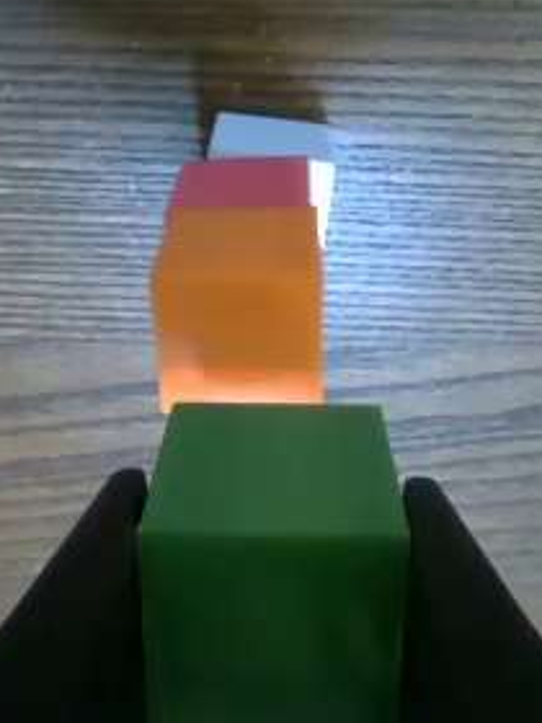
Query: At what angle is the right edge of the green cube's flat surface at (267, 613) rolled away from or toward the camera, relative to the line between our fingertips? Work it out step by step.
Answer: Normal (right, down, forward): [-0.01, 0.32, -0.95]
Line between the fingertips: [1.00, 0.02, 0.00]
Result: 0 deg
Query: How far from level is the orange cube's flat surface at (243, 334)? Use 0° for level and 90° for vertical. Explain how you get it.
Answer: Normal (right, down, forward): [-0.07, 0.45, -0.89]
Up: [-0.01, 0.53, -0.85]
Result: 6 deg
